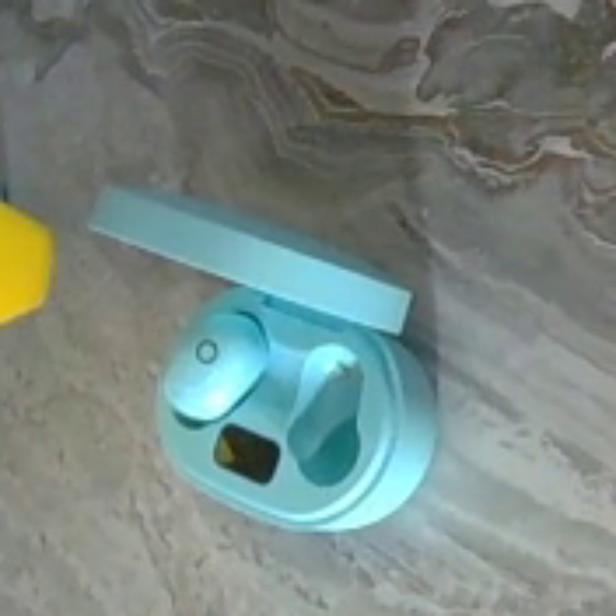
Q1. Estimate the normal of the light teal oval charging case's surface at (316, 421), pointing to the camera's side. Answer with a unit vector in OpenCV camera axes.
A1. [-0.59, -0.19, -0.79]

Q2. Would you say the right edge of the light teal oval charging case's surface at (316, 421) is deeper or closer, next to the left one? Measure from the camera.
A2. closer

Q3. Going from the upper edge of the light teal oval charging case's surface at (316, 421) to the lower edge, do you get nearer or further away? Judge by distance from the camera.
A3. nearer

